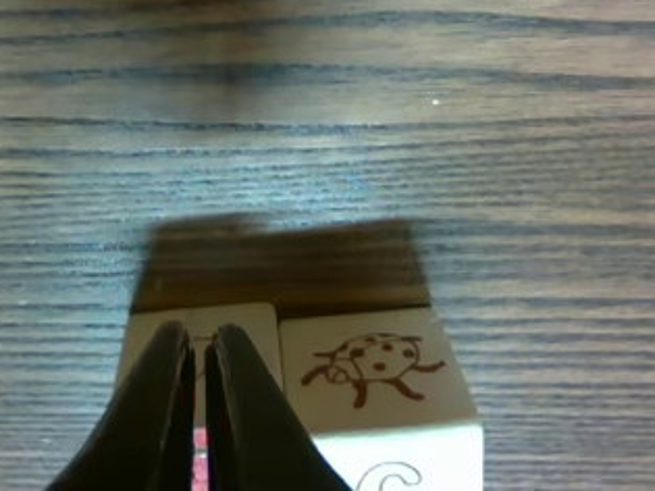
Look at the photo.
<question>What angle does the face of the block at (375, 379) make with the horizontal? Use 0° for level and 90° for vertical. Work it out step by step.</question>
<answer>Normal (right, down, forward): (-0.06, -0.82, -0.57)
Up: (0.12, 0.54, -0.83)
Result: 88°</answer>
